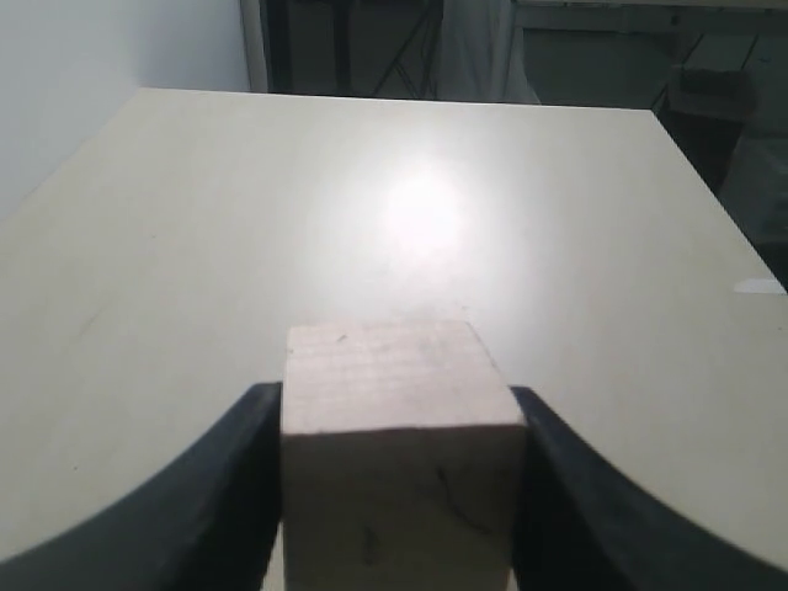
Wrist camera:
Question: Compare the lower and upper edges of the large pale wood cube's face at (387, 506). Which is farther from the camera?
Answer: Lower.

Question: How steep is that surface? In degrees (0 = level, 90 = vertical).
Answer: 74 deg.

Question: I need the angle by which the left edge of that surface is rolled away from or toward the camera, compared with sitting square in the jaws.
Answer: Toward by 7 deg.

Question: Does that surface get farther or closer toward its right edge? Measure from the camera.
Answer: Farther.

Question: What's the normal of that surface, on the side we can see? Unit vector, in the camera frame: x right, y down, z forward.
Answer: [0.12, 0.39, -0.91]

